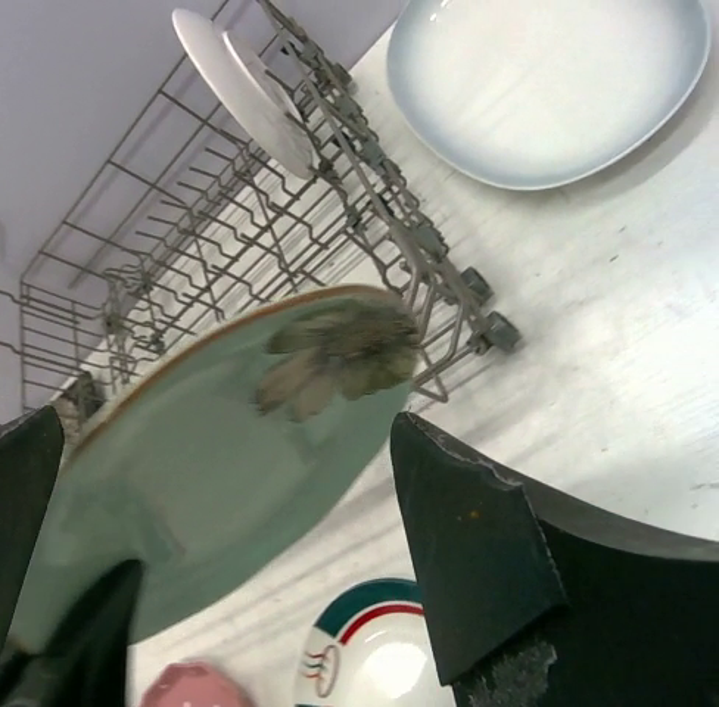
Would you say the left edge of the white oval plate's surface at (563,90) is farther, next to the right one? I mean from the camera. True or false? true
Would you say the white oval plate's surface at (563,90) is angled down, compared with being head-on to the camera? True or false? false
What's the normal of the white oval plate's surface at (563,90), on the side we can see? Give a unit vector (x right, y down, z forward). x=-0.61, y=-0.25, z=-0.75
